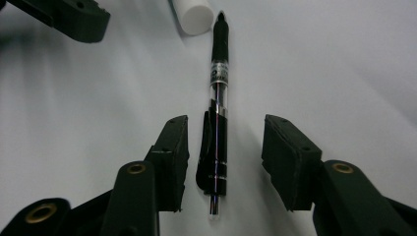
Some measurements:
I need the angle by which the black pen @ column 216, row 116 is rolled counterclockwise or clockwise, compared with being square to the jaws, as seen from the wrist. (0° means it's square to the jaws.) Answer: CW by 6 degrees
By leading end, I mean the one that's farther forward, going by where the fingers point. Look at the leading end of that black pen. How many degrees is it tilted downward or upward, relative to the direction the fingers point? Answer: up by 46 degrees
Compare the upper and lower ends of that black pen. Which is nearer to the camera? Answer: lower
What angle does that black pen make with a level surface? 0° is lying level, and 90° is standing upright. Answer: 1 degree
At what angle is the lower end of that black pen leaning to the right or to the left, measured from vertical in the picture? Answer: left by 4 degrees
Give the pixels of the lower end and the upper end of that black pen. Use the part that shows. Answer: column 209, row 218 and column 222, row 12
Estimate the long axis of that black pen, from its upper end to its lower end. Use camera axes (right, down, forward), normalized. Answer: [-0.07, 0.90, -0.44]
